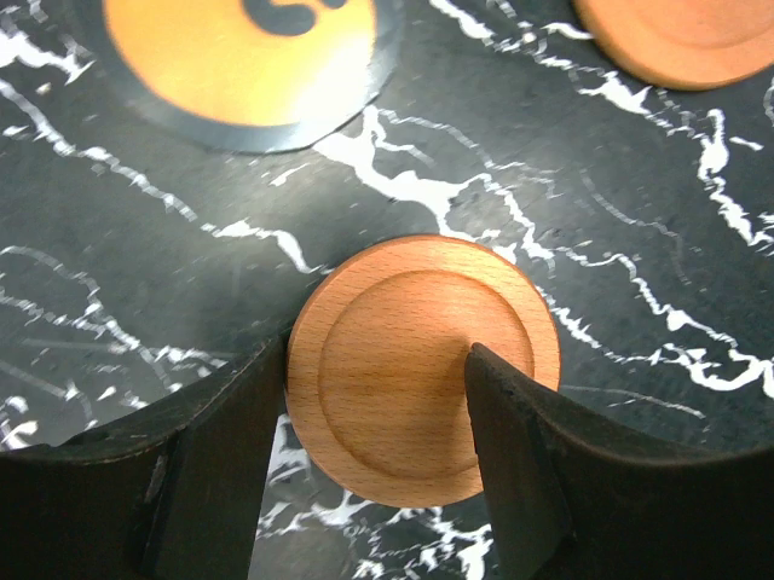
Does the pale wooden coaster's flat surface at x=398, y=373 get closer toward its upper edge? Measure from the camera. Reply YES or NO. YES
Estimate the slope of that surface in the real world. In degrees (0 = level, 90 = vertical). 1 deg
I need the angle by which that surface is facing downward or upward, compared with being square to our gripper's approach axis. Upward by 40 deg
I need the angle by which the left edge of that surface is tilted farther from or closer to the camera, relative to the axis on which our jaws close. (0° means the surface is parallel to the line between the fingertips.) Closer to the camera by 6 deg
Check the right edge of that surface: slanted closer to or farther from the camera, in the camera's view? Farther from the camera
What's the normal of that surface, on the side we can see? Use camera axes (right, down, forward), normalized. x=0.12, y=0.16, z=-0.98
